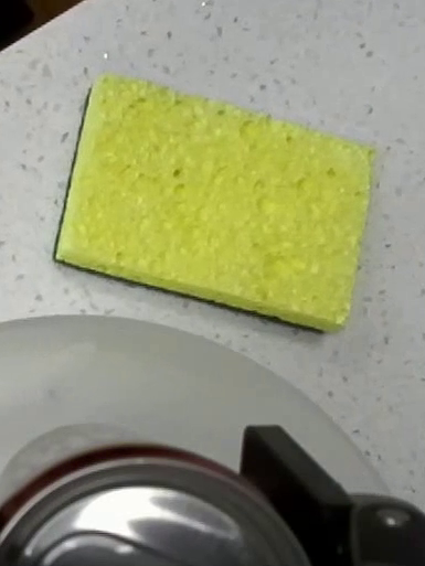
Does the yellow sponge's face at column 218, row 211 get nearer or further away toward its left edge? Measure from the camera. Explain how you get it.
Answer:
Normal (right, down, forward): x=0.43, y=-0.20, z=-0.88
Result: nearer
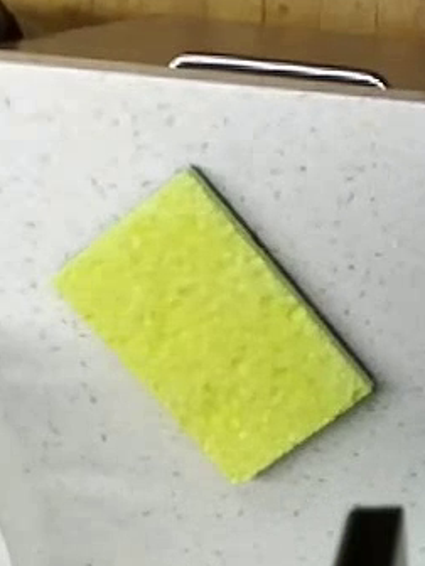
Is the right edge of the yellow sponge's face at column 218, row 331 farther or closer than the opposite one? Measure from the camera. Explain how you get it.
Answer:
Normal (right, down, forward): x=-0.20, y=0.25, z=-0.95
Result: closer
